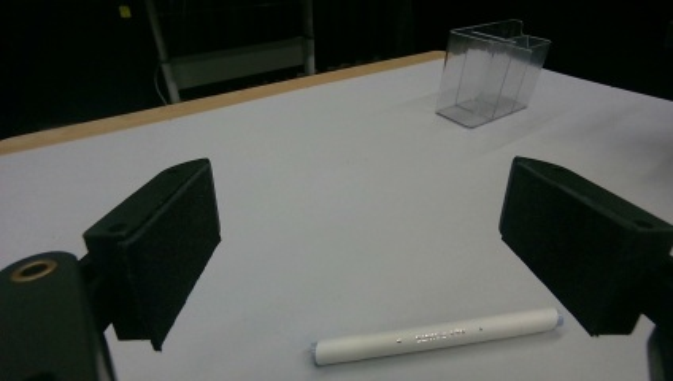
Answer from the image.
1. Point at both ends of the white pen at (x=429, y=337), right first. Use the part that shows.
(x=561, y=317) and (x=312, y=354)
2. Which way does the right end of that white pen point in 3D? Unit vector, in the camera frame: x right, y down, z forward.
[0.99, -0.08, 0.14]
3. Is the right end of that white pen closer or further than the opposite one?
further
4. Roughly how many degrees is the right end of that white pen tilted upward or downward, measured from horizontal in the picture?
up by 8 degrees
